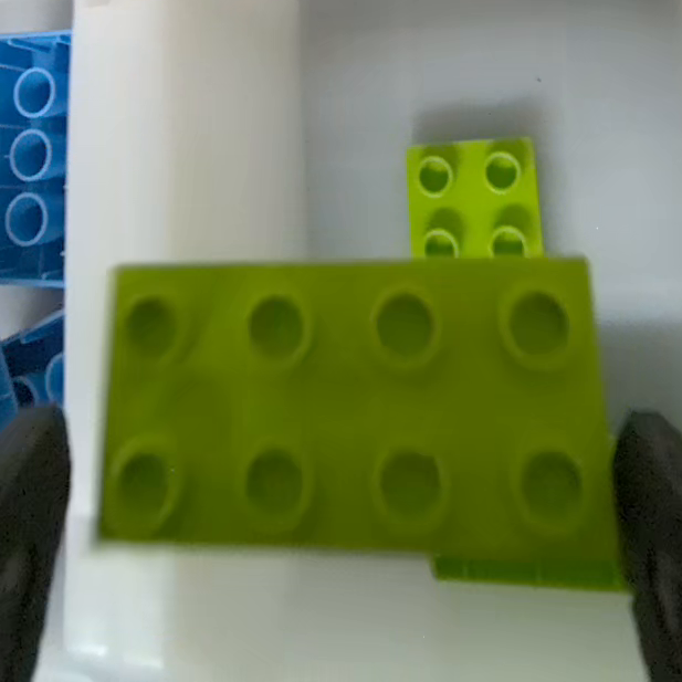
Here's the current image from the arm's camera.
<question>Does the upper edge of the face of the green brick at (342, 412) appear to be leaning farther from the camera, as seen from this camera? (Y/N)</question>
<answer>N</answer>
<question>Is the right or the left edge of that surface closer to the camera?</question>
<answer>Right</answer>
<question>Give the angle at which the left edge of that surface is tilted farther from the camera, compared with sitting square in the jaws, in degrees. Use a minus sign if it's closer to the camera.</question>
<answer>10</answer>
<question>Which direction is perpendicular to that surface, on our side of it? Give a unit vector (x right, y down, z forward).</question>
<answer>x=-0.18, y=0.14, z=-0.97</answer>
